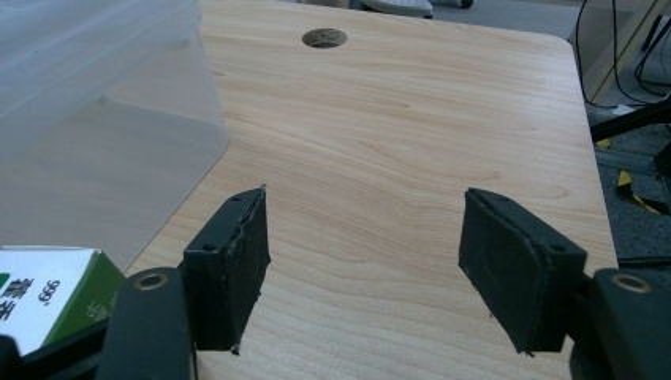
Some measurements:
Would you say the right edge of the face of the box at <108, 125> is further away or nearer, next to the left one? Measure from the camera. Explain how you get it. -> Normal (right, down, forward): (0.92, 0.28, -0.26)
Result: Further away
